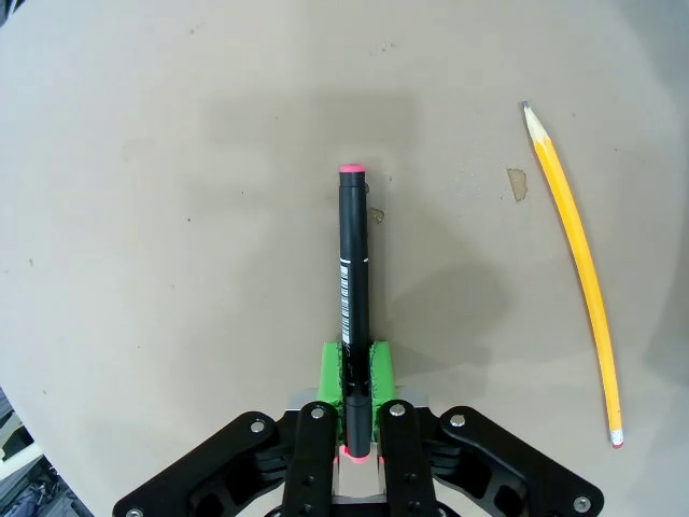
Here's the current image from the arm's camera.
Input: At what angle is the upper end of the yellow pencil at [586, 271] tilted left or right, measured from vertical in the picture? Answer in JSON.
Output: {"direction": "left", "degrees": 15}
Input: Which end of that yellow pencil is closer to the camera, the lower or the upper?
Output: The upper end
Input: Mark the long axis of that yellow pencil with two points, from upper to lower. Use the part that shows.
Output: [524, 102] and [617, 448]
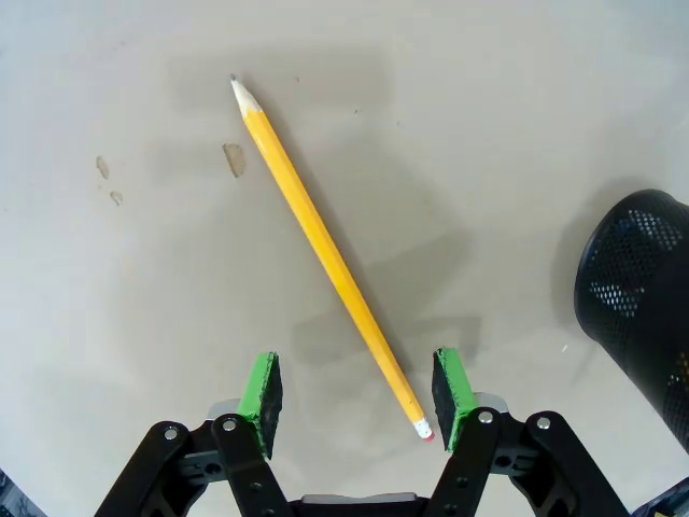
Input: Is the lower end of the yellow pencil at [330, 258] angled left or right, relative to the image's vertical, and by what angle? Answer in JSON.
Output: {"direction": "right", "degrees": 29}
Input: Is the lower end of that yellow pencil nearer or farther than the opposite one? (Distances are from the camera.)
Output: Farther
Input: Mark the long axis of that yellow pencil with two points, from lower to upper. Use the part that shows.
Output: [429, 440] and [232, 75]
